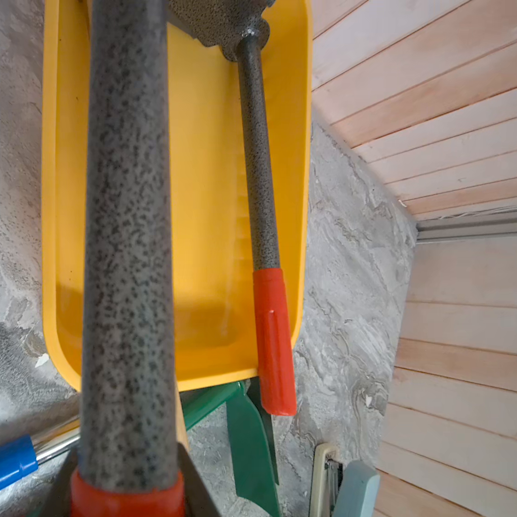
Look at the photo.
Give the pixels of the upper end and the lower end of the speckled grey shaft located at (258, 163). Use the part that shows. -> (247, 36) and (267, 269)
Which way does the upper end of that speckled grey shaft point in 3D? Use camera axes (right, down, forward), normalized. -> (-0.09, -0.97, 0.25)
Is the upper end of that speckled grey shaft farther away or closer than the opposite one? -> farther away
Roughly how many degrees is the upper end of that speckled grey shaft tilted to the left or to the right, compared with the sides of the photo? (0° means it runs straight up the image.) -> 5° to the left
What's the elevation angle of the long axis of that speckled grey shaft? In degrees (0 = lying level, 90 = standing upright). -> 12°
